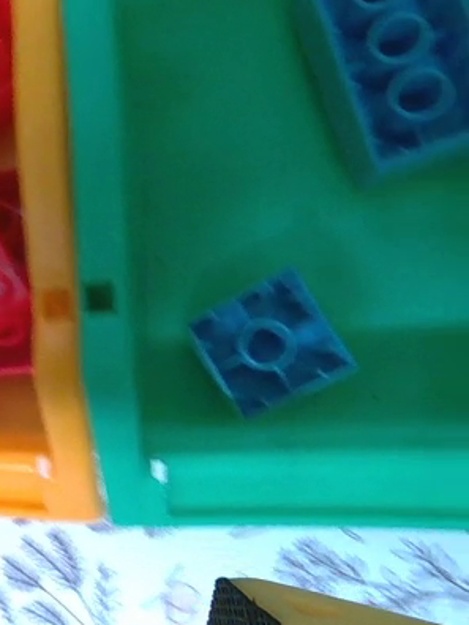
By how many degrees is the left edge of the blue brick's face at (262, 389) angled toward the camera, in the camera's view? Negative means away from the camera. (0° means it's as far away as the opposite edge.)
6

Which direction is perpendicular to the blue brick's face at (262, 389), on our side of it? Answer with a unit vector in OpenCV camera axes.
(0.06, -0.02, -1.00)

